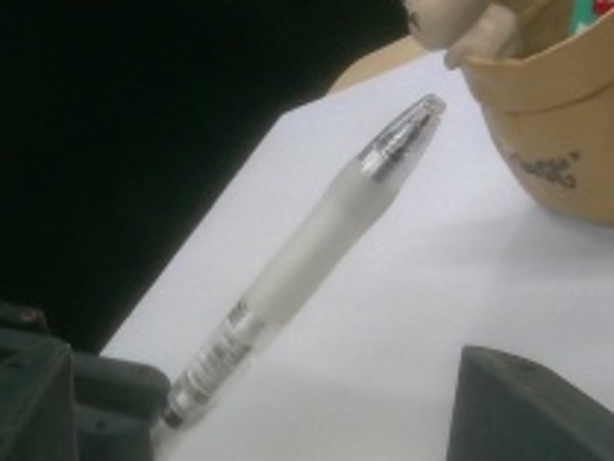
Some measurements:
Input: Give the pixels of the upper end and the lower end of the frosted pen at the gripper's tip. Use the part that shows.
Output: (442, 101) and (164, 422)
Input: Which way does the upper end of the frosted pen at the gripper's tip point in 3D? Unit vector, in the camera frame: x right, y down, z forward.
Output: (0.59, -0.71, -0.38)
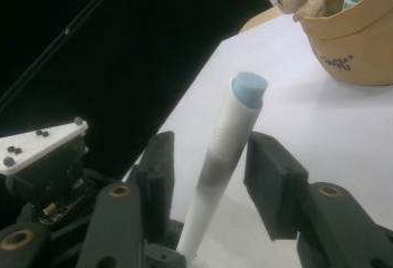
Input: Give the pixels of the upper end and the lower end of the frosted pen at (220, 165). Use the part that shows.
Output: (256, 74) and (182, 261)
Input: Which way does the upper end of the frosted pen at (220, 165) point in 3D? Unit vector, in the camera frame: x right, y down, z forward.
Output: (0.21, -0.76, -0.62)
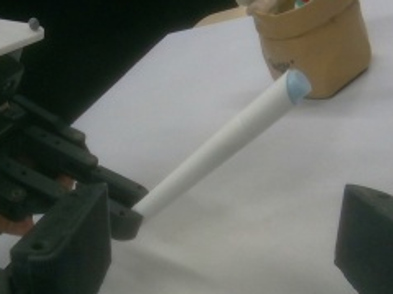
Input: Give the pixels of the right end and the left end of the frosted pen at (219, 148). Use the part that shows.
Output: (304, 76) and (139, 216)
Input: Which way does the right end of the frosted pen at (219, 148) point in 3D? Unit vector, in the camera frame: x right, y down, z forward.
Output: (0.60, -0.55, -0.59)
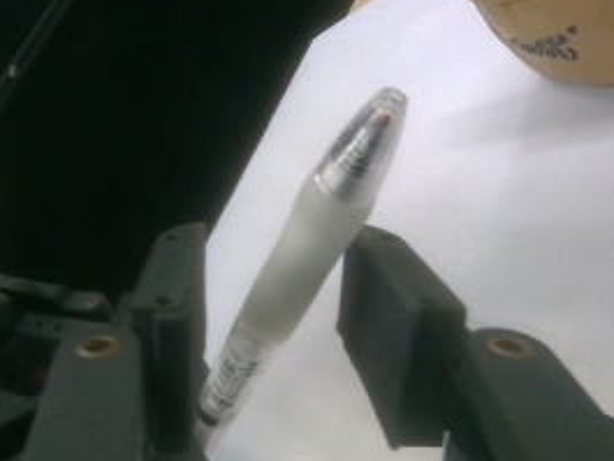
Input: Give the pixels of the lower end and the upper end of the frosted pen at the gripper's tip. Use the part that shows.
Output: (199, 428) and (402, 94)
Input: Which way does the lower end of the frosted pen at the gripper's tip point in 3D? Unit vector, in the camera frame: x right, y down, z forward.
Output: (-0.41, 0.72, 0.56)
